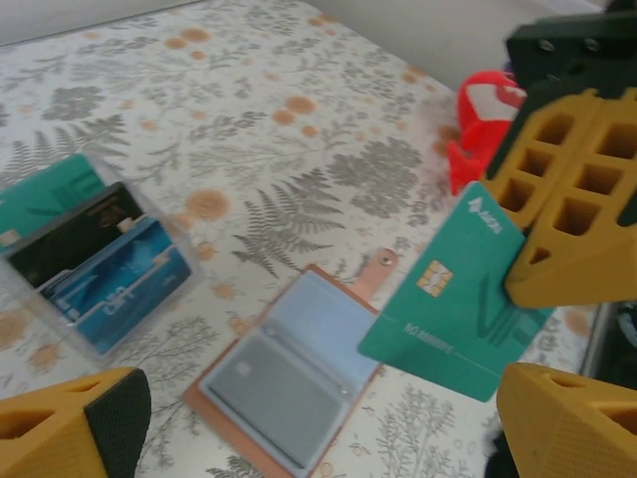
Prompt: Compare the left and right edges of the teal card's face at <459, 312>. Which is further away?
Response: right

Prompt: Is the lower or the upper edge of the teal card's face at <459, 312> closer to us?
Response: upper

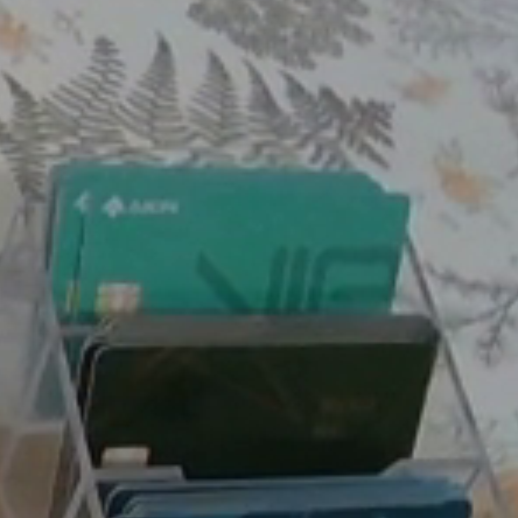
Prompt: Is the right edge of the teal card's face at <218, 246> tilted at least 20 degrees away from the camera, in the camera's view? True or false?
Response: true

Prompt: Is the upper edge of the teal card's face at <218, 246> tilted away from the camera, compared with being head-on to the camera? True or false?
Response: false

